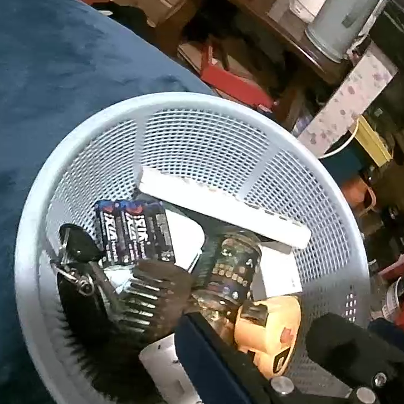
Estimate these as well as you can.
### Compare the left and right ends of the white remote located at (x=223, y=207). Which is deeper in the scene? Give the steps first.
Ends: right (x=309, y=241); left (x=134, y=176)
Axis, left to right (right, down, forward): [0.93, 0.32, 0.16]
Result: the right end

